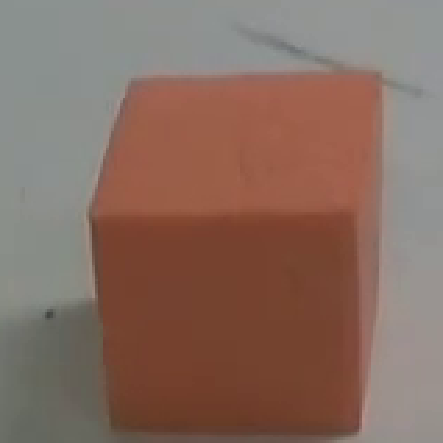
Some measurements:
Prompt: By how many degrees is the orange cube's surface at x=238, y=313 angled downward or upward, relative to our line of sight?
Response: 36 deg down

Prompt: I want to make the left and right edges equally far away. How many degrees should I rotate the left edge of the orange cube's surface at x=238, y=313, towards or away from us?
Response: turn it 8 deg towards us

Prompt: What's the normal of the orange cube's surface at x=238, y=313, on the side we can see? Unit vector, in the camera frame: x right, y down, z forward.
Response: (-0.12, 0.56, -0.82)

